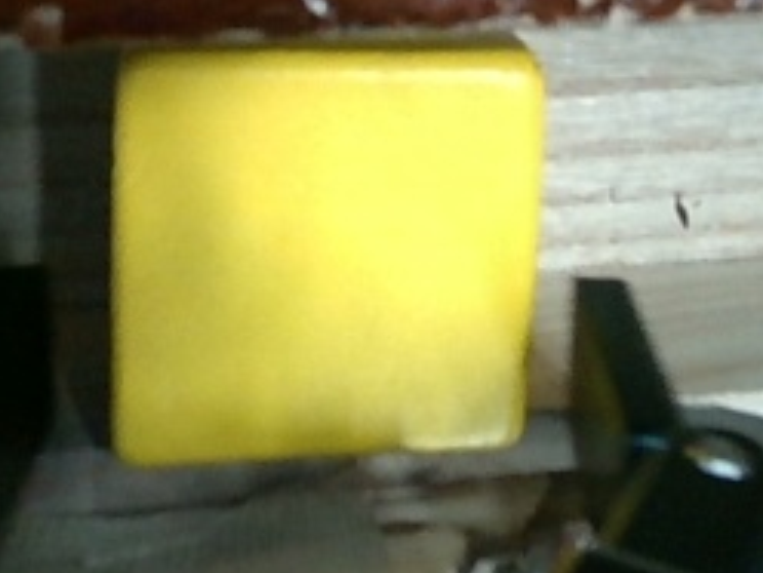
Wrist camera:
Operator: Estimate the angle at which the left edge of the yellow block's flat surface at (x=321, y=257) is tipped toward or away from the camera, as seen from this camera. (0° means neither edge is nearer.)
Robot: toward by 6 degrees
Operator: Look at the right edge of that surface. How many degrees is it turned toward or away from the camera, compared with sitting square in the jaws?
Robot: away by 8 degrees
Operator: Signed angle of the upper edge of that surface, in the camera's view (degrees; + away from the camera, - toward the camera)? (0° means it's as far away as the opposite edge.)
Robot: -22
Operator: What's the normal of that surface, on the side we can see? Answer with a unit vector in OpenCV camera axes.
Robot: x=0.14, y=0.39, z=-0.91
